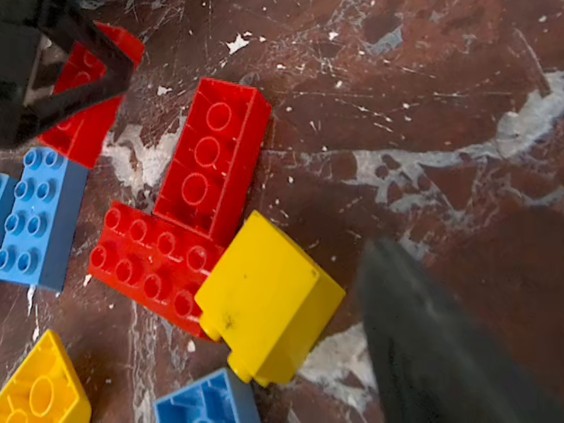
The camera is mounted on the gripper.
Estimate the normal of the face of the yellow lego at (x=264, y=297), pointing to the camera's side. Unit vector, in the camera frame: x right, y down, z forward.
[-0.35, -0.27, -0.90]
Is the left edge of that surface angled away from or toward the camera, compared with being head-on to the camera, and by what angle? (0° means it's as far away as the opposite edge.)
Away by 22°
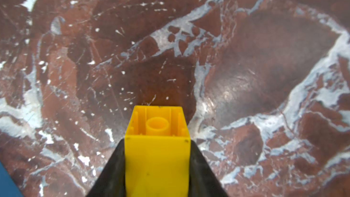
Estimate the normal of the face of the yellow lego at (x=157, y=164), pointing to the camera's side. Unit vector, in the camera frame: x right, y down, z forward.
[0.12, 0.27, -0.95]
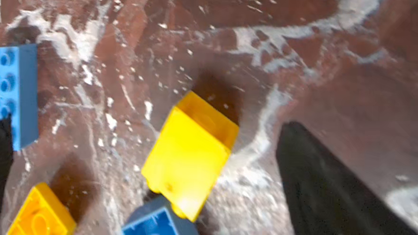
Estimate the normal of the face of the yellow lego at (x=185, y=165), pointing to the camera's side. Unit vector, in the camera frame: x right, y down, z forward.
[-0.22, 0.28, -0.93]
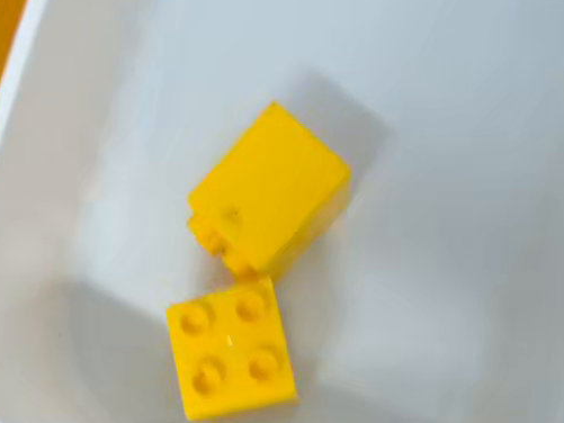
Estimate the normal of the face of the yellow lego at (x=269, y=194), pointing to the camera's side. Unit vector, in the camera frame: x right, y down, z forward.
[-0.06, -0.24, -0.97]
